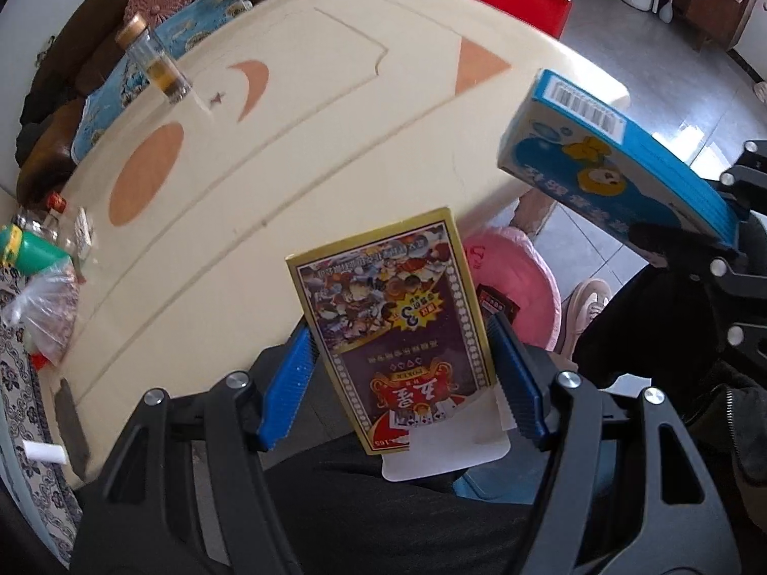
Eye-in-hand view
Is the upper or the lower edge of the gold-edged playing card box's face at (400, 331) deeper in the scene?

The lower edge.

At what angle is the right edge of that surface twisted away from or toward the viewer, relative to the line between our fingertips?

Toward the viewer by 3 degrees.

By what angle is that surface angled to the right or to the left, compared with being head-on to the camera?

To the left by 3 degrees.

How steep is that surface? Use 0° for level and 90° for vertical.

25 degrees.

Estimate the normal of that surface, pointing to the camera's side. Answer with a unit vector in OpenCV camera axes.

[-0.11, 0.20, -0.97]

